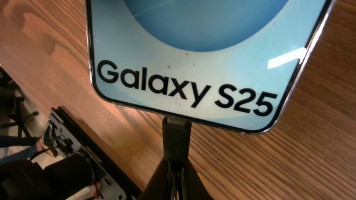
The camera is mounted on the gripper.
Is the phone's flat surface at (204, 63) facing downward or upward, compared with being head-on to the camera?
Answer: down
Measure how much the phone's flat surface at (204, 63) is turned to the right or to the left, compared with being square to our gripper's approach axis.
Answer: left by 11 deg
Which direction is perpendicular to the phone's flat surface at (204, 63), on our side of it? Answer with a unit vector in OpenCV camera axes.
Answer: x=-0.19, y=0.41, z=-0.89
